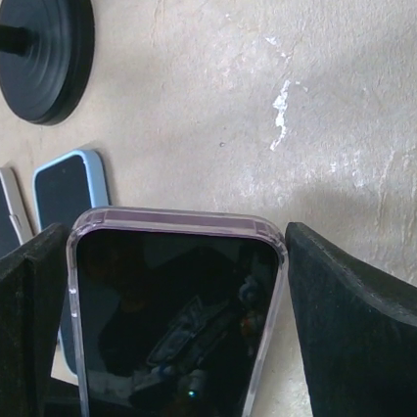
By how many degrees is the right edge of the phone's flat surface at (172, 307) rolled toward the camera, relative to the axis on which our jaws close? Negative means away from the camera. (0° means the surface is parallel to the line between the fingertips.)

0

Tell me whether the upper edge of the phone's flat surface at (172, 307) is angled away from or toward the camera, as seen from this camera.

Toward the camera

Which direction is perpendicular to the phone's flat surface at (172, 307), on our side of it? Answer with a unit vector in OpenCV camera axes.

(0.06, 0.45, -0.89)

